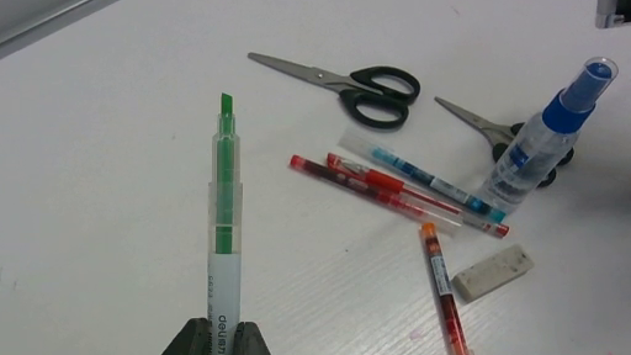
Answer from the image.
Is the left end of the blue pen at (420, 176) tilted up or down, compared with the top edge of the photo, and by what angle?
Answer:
27° up
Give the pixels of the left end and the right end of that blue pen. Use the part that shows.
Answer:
(342, 136) and (502, 218)
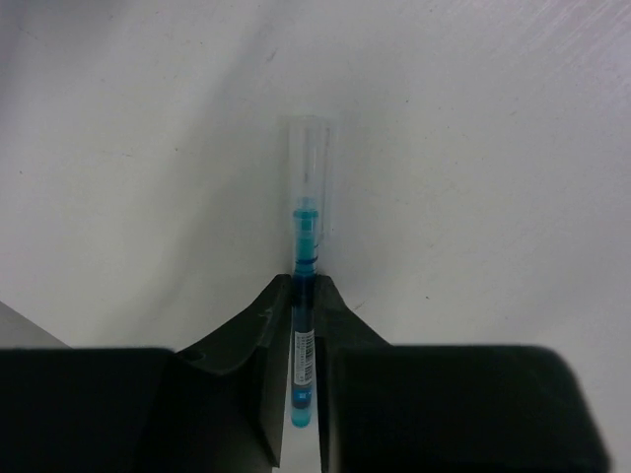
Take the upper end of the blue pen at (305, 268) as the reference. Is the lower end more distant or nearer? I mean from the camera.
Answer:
more distant
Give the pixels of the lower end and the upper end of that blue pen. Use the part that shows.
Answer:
(300, 427) and (311, 116)
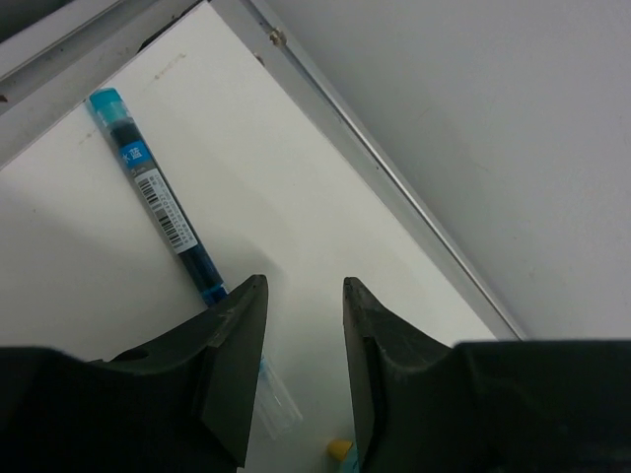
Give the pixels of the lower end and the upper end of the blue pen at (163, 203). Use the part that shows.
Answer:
(219, 300) and (99, 90)
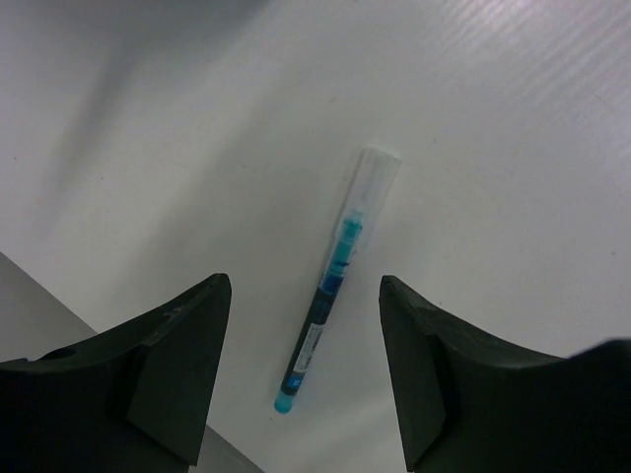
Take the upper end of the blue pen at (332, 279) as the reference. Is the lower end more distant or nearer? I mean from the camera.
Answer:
more distant
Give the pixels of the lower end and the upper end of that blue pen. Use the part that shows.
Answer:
(278, 411) and (384, 152)
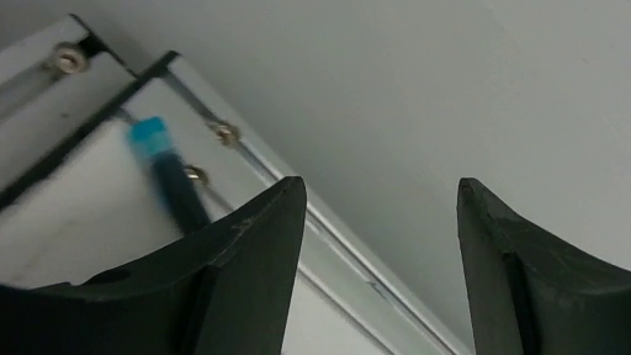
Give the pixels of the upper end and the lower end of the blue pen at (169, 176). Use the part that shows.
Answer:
(140, 120) and (196, 230)
